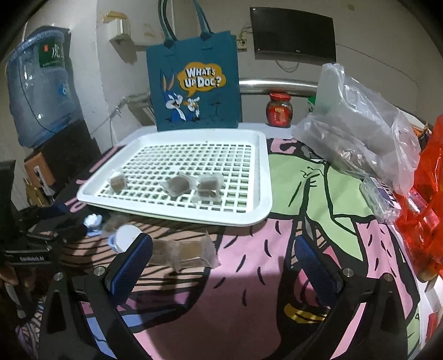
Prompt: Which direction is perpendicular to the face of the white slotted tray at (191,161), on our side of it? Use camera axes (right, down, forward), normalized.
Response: [-0.07, -0.80, -0.59]

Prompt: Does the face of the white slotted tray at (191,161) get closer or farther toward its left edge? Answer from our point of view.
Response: Farther.

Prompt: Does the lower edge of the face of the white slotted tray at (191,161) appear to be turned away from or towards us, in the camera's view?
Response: Towards us.

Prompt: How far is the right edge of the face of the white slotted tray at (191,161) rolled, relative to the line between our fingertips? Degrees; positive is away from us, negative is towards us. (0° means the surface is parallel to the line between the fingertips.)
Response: -4

